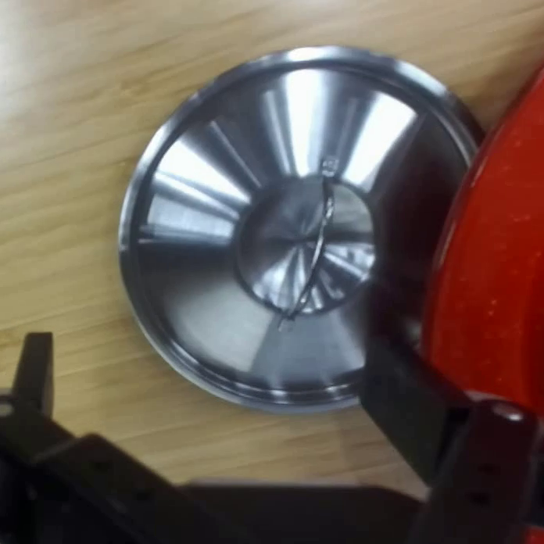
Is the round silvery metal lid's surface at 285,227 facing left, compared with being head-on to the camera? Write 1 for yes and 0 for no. 0
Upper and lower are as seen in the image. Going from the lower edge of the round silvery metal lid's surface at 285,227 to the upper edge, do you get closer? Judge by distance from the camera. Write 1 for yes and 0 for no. 1
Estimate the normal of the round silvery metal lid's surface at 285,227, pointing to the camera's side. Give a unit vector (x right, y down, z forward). [0.22, 0.29, -0.93]
